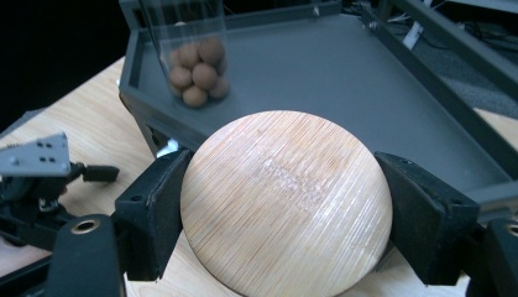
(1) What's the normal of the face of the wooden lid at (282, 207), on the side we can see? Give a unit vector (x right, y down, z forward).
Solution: (-0.01, -0.46, -0.89)
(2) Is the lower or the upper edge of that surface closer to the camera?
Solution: Lower
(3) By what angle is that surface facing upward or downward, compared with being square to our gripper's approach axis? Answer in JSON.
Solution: {"direction": "up", "degrees": 45}
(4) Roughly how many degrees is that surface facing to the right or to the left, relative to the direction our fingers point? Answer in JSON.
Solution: {"direction": "left", "degrees": 3}
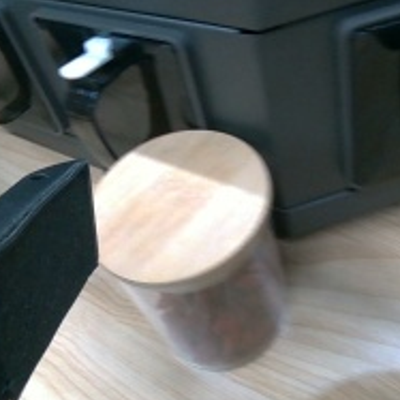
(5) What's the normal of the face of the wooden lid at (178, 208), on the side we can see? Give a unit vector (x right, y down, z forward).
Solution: (-0.25, -0.60, -0.76)
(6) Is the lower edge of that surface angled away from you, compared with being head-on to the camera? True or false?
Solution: False
